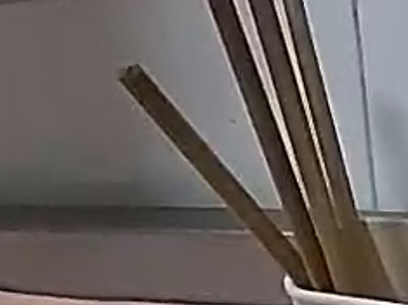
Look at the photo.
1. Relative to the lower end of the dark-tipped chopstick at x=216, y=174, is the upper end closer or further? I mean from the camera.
Closer.
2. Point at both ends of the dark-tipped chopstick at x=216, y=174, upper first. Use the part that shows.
x=125, y=67 and x=308, y=281
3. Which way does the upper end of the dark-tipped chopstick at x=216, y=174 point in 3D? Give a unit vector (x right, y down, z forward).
[-0.62, -0.72, -0.32]
